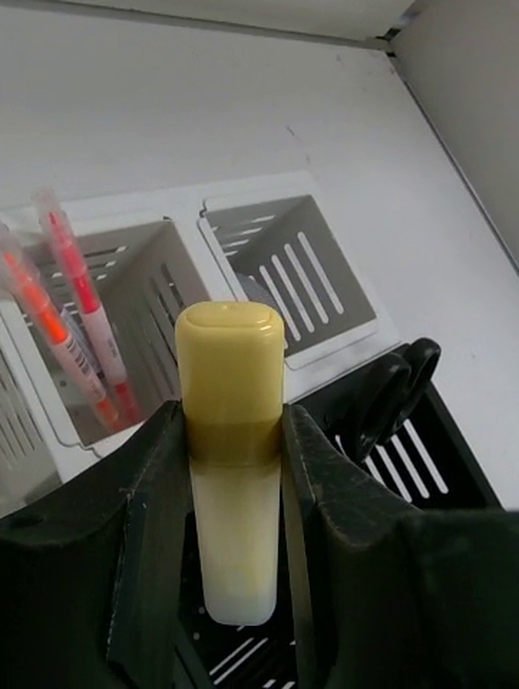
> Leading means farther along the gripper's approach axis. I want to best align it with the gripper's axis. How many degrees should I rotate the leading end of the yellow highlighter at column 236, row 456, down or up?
turn it down by 74°
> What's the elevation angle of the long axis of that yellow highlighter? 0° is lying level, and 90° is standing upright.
47°
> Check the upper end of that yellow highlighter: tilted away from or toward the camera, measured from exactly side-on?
toward
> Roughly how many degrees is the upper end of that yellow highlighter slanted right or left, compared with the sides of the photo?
left by 3°
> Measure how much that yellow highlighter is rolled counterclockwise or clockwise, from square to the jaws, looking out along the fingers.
counterclockwise by 1°
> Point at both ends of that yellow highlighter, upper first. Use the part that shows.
column 227, row 300 and column 246, row 625
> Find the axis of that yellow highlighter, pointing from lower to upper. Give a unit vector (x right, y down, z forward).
x=-0.02, y=-0.83, z=-0.56
